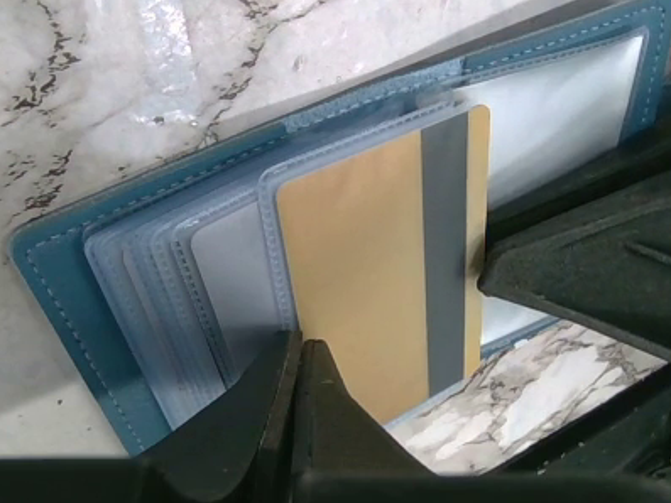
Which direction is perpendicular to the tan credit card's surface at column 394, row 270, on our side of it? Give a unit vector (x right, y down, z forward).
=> (0.51, 0.46, -0.72)
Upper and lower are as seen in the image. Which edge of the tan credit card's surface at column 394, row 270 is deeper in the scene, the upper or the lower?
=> Lower
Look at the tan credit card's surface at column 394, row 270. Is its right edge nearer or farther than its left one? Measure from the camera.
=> Farther
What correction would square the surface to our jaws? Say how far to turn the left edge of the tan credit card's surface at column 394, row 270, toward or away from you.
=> Turn it 30 degrees away from me
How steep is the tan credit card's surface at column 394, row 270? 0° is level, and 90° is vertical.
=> 2 degrees
